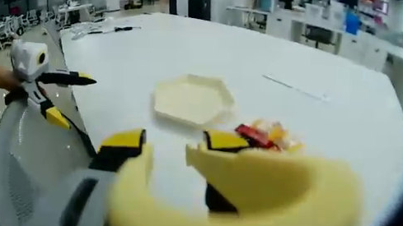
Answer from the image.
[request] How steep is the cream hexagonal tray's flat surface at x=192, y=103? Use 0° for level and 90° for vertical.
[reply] 1°.
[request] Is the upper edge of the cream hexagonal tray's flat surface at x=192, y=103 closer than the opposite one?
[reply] No.
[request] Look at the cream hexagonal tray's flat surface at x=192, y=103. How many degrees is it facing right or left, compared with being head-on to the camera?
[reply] Right by 4°.
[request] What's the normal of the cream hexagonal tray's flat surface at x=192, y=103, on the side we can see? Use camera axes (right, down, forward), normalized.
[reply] x=0.07, y=-0.74, z=-0.67
